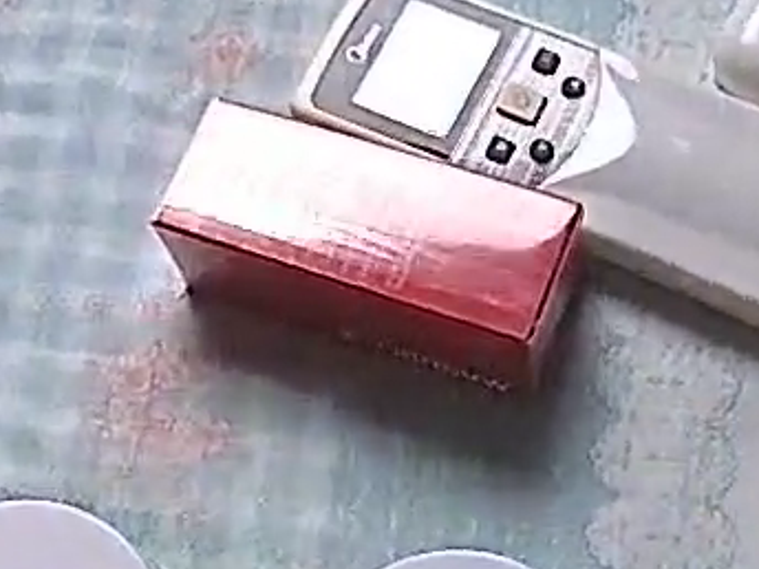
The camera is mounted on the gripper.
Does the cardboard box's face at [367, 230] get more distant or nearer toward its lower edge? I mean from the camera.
Nearer

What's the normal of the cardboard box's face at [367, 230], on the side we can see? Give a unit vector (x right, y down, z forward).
(-0.11, -0.40, -0.91)

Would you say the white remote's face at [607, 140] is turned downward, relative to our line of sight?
Nope

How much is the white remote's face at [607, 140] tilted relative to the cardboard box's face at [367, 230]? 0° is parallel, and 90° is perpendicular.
2°

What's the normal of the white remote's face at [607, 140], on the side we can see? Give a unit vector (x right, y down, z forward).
(-0.12, -0.37, -0.92)

